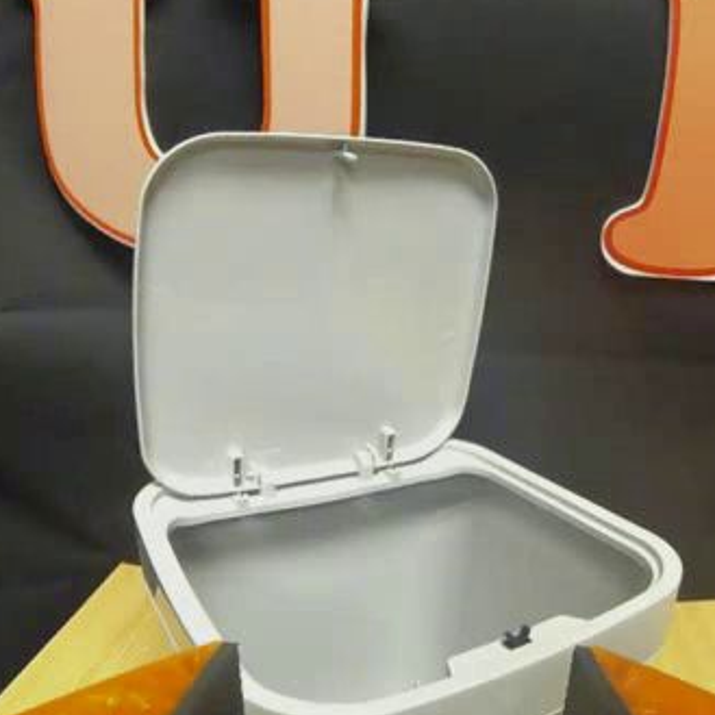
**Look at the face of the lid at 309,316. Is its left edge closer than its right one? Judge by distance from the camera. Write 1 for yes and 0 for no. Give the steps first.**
Normal (right, down, forward): [0.50, 0.33, -0.80]
Result: 1

